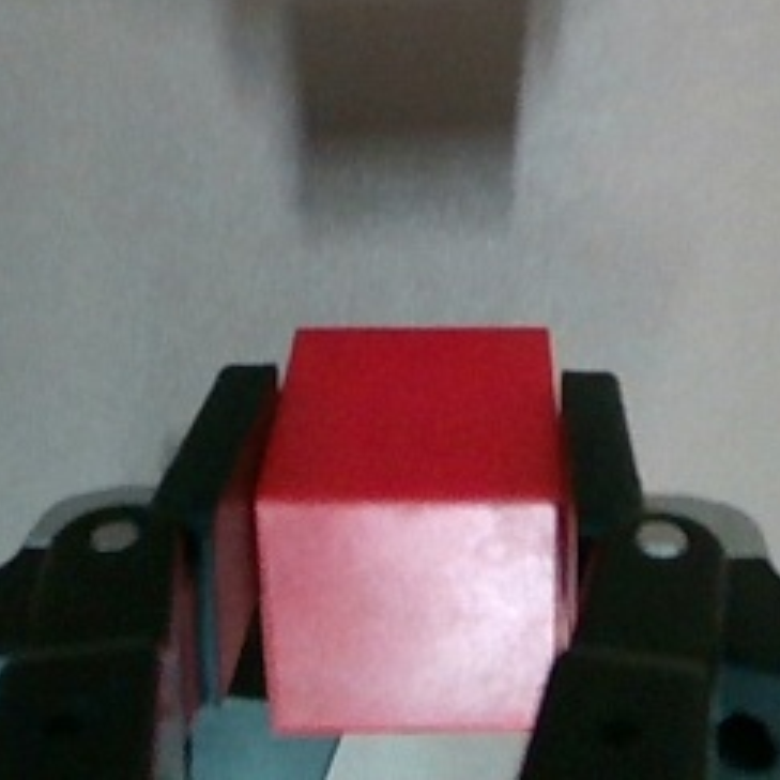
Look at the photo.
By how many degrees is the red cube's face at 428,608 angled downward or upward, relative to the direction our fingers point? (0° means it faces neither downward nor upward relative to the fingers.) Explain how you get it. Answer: Normal (right, down, forward): (-0.10, 0.46, -0.88)
Fingers: (0.08, -0.36, 0.93)
Result: 6 degrees down.
